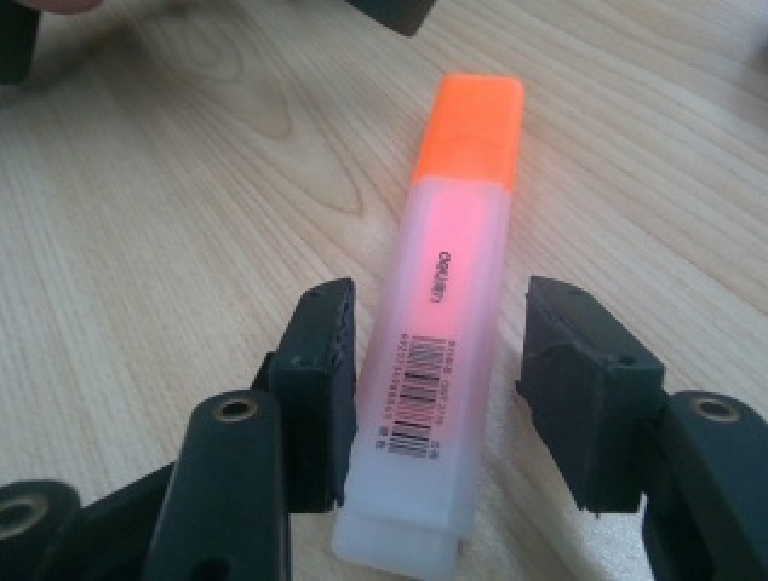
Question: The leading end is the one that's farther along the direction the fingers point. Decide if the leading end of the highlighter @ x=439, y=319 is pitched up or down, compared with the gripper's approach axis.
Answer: Up.

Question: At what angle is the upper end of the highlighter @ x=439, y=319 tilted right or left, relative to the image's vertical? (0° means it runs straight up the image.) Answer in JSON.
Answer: {"direction": "right", "degrees": 11}

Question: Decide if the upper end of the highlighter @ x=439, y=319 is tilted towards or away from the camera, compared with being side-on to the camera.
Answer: Away.

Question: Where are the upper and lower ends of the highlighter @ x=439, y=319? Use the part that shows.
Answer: x=484, y=74 and x=392, y=571

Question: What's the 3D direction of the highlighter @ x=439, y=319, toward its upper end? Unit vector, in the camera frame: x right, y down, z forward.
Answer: [0.21, -0.84, 0.50]

